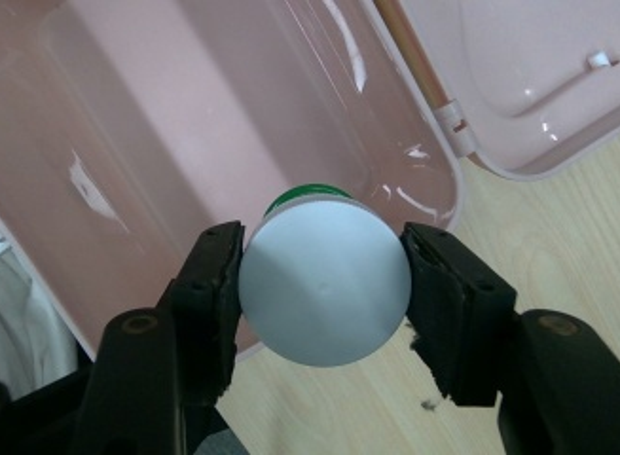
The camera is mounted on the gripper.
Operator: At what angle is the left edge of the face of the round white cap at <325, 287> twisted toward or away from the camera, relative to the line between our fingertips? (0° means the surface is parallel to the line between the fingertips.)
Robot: 0 degrees
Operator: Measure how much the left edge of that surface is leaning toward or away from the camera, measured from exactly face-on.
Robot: 6 degrees toward
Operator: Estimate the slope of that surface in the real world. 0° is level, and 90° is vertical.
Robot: 2 degrees
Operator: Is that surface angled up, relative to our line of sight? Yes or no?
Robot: no
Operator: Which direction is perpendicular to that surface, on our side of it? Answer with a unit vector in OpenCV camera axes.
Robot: x=0.06, y=0.15, z=-0.99
